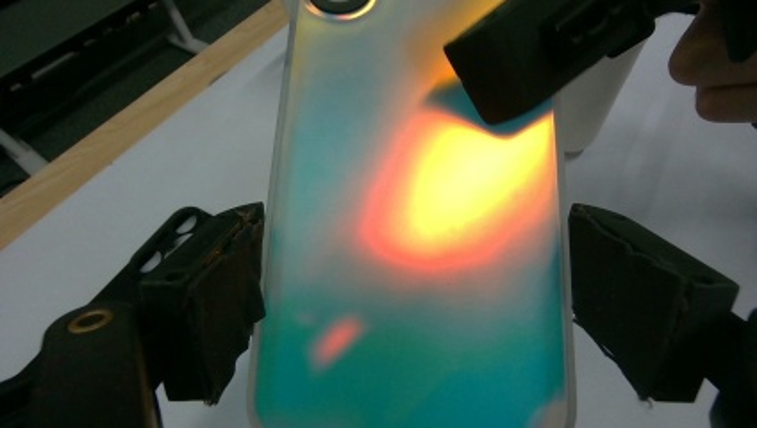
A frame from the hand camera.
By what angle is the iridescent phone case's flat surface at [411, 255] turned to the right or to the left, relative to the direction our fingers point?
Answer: 0 deg
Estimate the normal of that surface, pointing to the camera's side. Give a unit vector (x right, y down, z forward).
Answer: x=-0.01, y=-0.21, z=-0.98
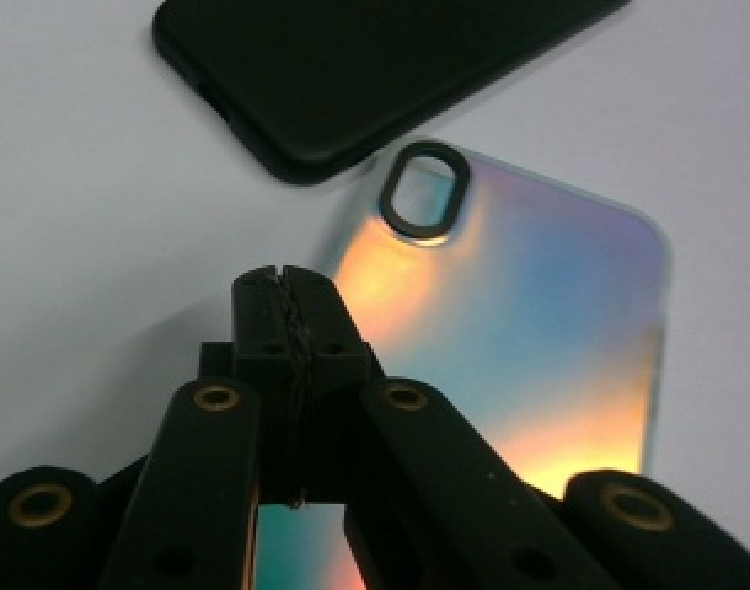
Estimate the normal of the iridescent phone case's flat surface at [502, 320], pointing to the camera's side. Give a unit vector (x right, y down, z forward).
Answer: x=0.32, y=-0.42, z=-0.85
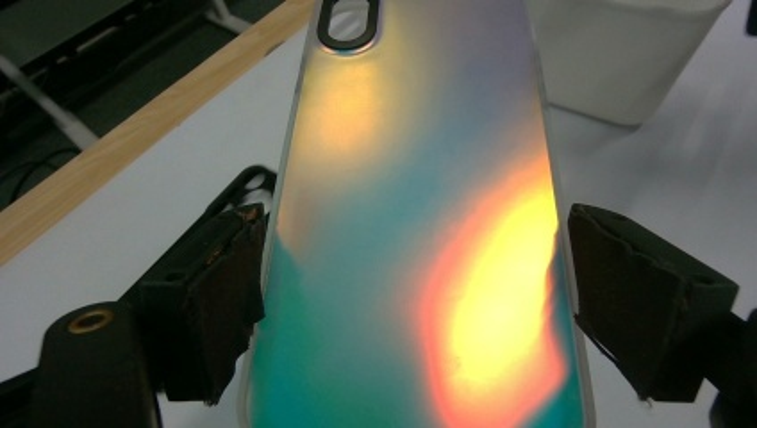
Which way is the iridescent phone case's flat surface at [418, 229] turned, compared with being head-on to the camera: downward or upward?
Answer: Up
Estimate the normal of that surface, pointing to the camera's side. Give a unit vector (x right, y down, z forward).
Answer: x=-0.03, y=-0.36, z=-0.93
